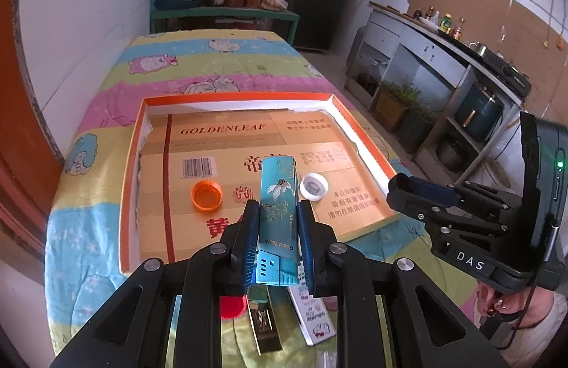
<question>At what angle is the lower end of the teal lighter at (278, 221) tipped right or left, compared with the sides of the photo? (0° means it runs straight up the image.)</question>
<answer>0°</answer>
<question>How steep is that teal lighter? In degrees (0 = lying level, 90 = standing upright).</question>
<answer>9°</answer>
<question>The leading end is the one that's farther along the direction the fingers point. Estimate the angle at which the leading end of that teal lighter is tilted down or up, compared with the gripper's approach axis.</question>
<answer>38° up</answer>
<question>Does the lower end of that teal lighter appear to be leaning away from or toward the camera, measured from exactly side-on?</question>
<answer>toward the camera</answer>
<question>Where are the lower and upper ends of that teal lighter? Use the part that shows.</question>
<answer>(279, 285) and (278, 155)</answer>
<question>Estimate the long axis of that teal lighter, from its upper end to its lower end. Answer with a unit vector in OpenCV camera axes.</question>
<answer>x=0.02, y=0.88, z=-0.47</answer>
